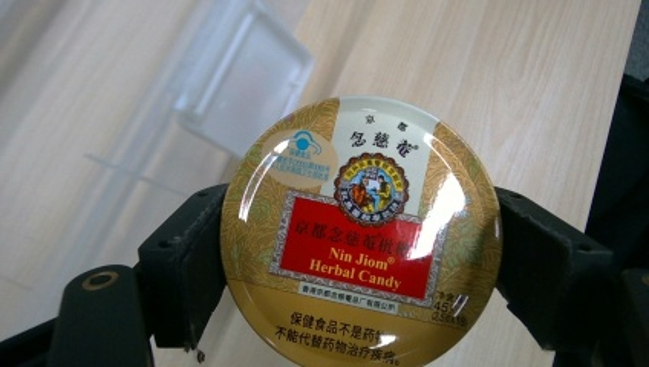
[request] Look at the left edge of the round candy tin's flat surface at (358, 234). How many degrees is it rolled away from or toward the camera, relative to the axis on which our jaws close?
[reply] away by 1 degree
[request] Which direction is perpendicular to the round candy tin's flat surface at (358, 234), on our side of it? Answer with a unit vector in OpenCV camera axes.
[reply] x=-0.02, y=-0.05, z=-1.00
